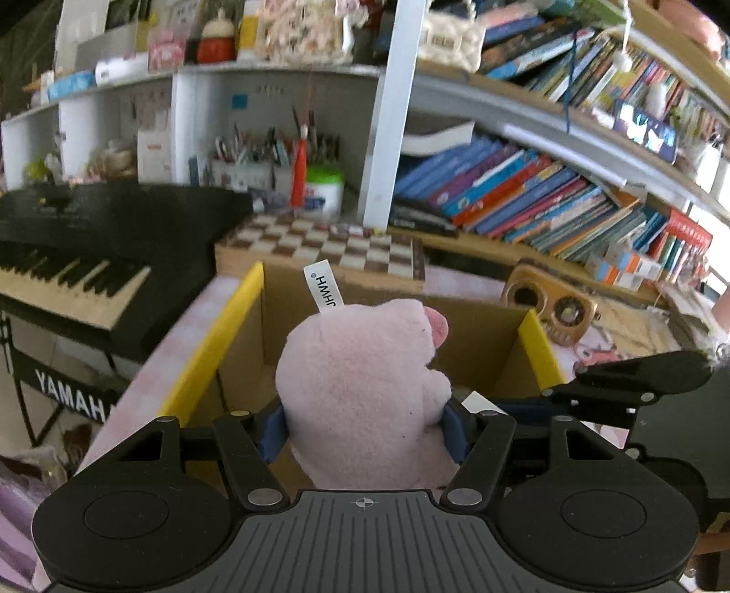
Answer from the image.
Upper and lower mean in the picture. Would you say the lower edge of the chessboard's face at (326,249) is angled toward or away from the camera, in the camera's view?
Toward

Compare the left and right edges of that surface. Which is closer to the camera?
Left

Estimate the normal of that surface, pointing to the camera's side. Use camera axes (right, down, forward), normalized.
[0.15, -0.82, -0.56]

